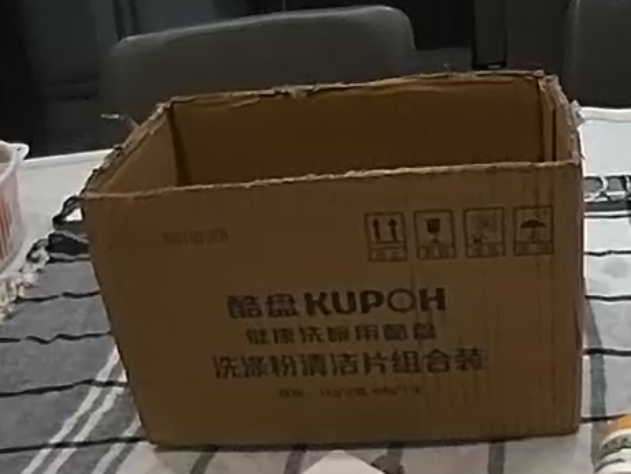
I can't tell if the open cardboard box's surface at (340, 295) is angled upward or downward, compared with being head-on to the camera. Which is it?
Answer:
down
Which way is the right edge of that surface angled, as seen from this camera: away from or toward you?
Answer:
toward
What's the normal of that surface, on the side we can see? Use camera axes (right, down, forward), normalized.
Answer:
x=-0.17, y=0.49, z=-0.85
